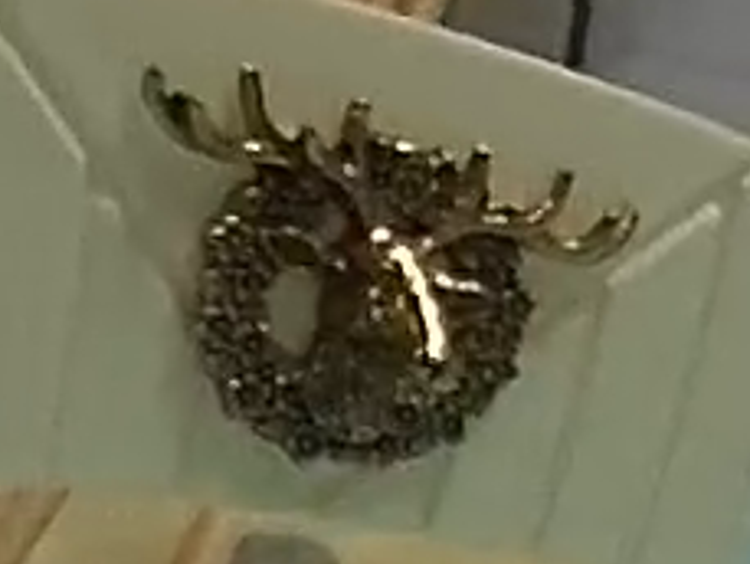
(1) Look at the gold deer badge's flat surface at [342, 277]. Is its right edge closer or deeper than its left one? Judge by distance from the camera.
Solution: Deeper
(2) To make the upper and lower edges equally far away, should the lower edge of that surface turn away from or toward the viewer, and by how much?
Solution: Turn it toward the viewer by 15 deg
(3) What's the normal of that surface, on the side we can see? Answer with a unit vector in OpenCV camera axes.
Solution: (0.51, 0.23, -0.83)
